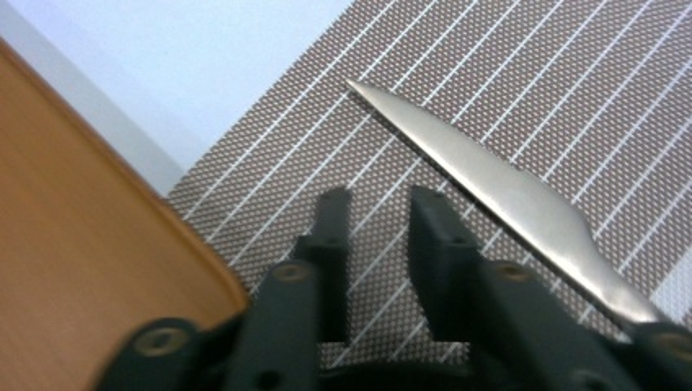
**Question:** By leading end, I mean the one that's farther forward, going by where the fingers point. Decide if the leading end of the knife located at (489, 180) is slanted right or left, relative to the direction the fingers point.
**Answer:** left

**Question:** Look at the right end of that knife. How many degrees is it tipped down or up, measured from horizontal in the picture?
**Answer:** 38° down

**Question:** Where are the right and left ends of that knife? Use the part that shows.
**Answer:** (667, 322) and (354, 73)

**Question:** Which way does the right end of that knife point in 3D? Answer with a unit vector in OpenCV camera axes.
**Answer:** (0.74, 0.65, -0.17)

